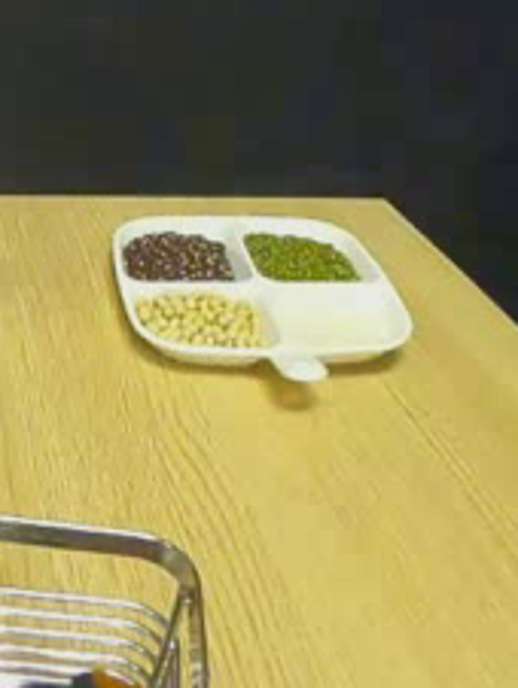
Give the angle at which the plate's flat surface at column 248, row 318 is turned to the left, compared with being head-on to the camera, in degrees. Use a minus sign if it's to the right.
-9
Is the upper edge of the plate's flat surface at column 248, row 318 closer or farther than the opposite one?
Farther.
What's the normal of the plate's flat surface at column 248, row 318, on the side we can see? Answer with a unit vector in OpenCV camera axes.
(0.09, -0.80, -0.59)
